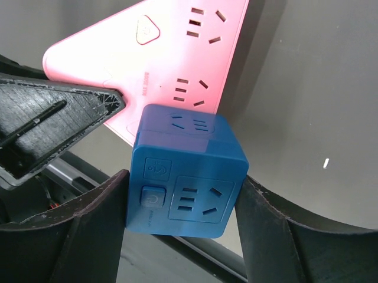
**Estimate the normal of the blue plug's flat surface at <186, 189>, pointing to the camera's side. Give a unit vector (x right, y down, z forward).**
[0.07, 0.37, -0.93]

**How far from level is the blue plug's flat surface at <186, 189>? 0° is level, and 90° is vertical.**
32°.

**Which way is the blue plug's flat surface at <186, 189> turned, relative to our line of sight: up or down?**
Down.

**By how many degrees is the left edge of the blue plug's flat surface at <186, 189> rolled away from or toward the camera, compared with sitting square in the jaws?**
4° toward.

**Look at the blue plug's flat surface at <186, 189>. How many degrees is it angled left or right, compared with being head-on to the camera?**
4° right.

